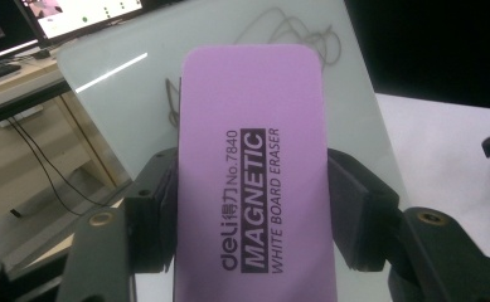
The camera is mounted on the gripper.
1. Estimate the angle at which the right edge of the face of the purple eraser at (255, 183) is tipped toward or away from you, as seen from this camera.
6° away
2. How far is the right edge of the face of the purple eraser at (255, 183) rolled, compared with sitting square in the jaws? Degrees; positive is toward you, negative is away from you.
0
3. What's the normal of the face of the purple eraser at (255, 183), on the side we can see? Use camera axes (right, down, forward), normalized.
[0.07, -0.14, -0.99]
